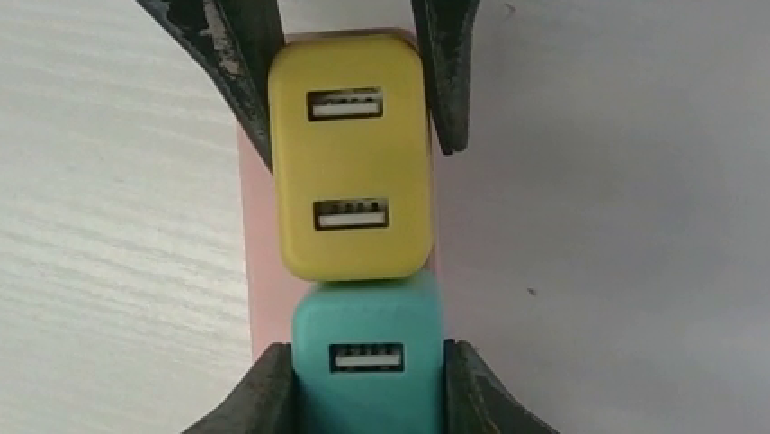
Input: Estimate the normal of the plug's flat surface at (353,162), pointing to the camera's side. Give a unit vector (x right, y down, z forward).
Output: x=-0.04, y=0.07, z=-1.00
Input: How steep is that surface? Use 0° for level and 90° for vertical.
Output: 3 deg
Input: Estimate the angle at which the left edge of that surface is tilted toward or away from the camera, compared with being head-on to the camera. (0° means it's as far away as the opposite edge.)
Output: 5 deg away
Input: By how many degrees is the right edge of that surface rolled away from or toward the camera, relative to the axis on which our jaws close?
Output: 3 deg toward
